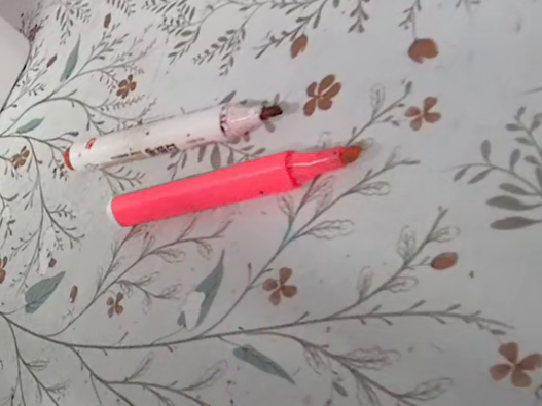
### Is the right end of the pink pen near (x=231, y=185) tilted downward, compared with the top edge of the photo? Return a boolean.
false

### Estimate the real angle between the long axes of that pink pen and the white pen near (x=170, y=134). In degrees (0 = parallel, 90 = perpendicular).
5 deg

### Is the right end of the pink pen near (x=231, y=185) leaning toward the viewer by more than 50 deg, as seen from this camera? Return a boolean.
false

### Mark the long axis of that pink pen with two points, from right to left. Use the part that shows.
(x=364, y=153) and (x=111, y=214)

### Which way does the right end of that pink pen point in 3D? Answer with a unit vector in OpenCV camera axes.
[0.86, -0.17, -0.48]

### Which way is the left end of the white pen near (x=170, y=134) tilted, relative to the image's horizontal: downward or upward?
down

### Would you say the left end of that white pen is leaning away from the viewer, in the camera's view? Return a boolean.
true

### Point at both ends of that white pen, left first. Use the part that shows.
(x=63, y=157) and (x=284, y=110)

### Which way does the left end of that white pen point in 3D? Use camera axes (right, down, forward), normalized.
[-0.86, 0.08, 0.51]

